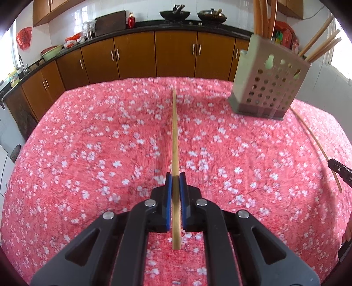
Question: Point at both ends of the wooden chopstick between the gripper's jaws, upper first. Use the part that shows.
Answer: (174, 89) and (176, 249)

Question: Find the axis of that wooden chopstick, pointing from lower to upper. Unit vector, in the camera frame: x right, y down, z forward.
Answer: [-0.02, -0.76, 0.65]

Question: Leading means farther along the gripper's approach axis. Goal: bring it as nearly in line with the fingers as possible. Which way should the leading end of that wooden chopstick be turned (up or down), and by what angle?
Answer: turn it 34° down

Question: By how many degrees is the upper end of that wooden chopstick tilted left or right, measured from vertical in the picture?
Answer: 1° left

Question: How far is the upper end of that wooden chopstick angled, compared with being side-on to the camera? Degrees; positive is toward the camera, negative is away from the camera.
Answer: -44

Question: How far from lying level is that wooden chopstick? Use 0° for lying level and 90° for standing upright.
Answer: 1°

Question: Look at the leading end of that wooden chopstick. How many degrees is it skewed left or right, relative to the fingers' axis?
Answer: 1° left

